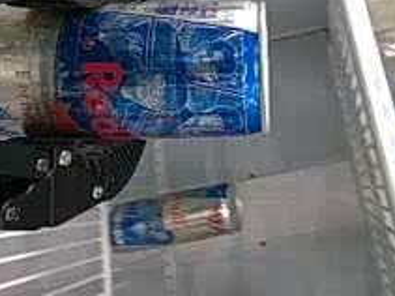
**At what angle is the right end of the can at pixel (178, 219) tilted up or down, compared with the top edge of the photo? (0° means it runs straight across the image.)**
9 degrees up

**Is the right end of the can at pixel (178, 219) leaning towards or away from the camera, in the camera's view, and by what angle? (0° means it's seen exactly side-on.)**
22 degrees towards

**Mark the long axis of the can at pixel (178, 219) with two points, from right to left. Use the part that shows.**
(241, 208) and (110, 230)

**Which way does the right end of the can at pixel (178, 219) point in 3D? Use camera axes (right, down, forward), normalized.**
x=0.94, y=-0.16, z=-0.31

